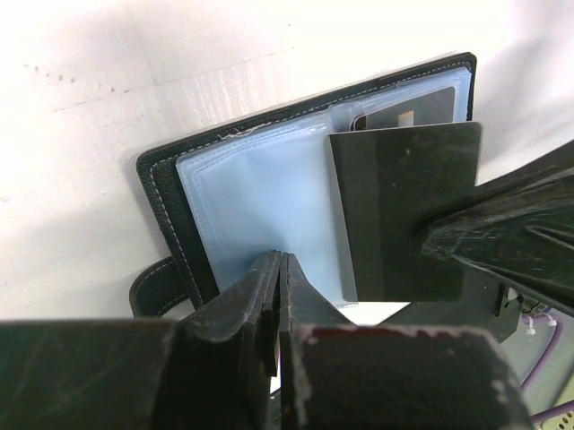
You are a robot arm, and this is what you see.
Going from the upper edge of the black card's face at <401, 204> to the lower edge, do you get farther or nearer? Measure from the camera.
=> farther
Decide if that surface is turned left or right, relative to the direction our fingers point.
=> left
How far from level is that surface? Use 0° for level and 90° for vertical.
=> 47 degrees
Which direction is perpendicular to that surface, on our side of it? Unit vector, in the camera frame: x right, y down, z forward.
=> (-0.31, 0.47, -0.83)
